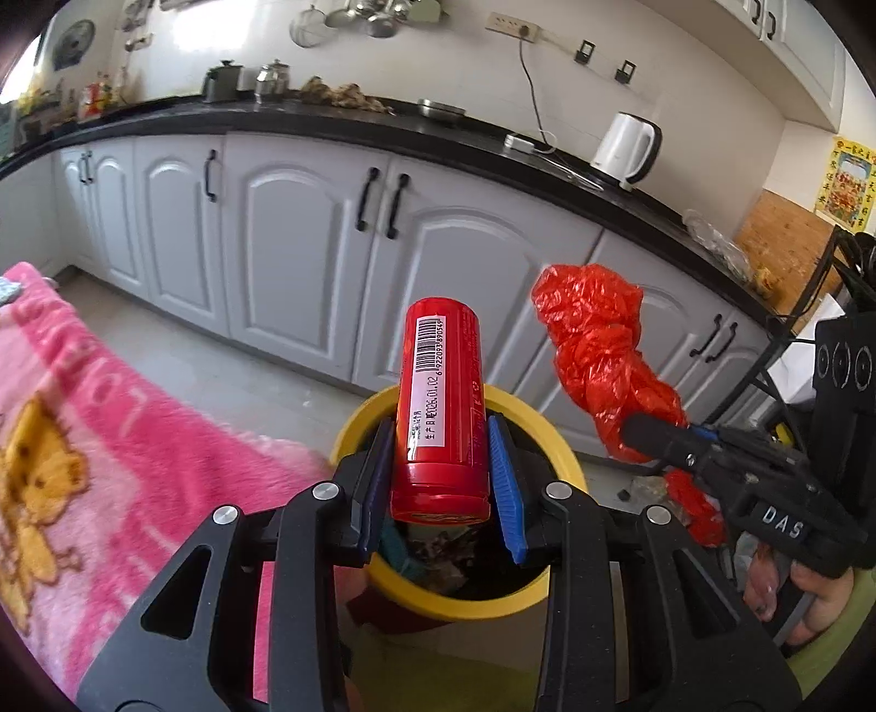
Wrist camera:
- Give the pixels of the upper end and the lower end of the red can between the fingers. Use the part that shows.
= (x=439, y=297) and (x=444, y=525)
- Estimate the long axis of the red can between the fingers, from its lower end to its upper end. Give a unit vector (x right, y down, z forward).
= [-0.01, -0.80, 0.60]
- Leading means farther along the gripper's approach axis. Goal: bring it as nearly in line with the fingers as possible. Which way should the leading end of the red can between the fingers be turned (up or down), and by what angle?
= turn it down by 37°
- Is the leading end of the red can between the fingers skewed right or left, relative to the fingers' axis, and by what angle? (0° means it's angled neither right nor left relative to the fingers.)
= left by 1°
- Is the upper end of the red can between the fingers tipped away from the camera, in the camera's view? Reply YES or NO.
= YES
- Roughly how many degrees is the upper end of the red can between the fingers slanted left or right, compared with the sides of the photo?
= left by 1°
